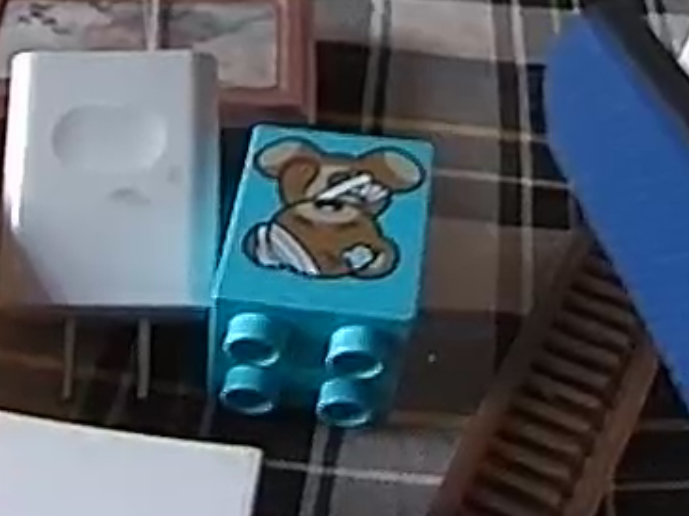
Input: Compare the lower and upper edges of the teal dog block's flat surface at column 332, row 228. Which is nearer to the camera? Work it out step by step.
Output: Normal (right, down, forward): [0.08, -0.59, -0.80]
Result: Lower.
